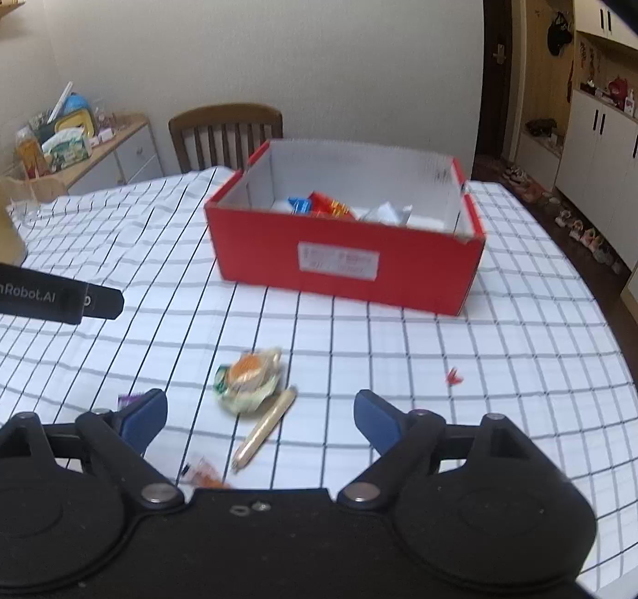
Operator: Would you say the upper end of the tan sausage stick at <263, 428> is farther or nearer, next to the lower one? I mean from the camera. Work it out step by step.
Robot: Ends: upper <294, 387>; lower <232, 469>
Axis, lower to upper (right, down, forward): [0.48, -0.62, 0.62]
Result: Farther
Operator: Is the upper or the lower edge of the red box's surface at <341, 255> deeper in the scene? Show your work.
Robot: Normal (right, down, forward): [-0.22, 0.73, -0.65]
Result: The lower edge
